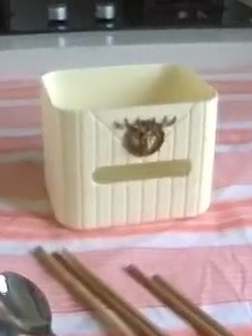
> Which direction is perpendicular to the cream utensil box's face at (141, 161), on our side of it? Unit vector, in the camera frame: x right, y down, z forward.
x=0.24, y=0.43, z=-0.87
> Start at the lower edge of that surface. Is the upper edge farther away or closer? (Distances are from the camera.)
Closer.
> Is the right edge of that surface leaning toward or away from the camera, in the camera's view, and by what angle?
17° away.
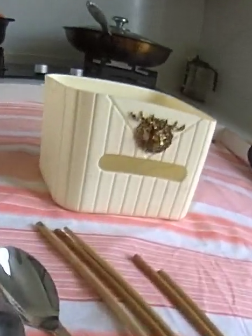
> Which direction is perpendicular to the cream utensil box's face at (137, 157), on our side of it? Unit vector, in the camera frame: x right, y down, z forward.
x=0.35, y=0.41, z=-0.85
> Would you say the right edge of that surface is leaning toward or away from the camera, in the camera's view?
Away.
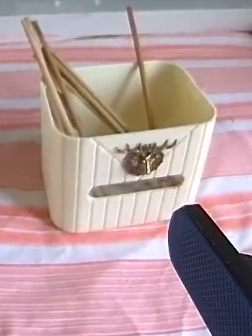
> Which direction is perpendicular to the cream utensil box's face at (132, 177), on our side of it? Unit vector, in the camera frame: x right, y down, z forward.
x=0.27, y=0.66, z=-0.70
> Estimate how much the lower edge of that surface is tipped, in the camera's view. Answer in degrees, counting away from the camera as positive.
45
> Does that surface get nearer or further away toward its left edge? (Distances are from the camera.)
Nearer.
